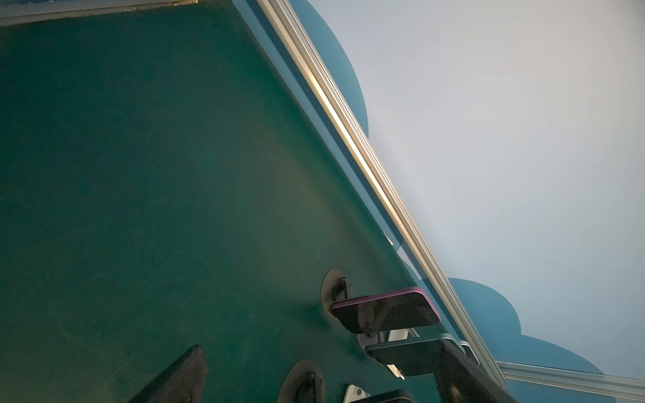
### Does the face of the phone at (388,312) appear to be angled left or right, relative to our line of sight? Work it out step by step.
Normal (right, down, forward): (-0.29, 0.53, -0.79)
Result: left

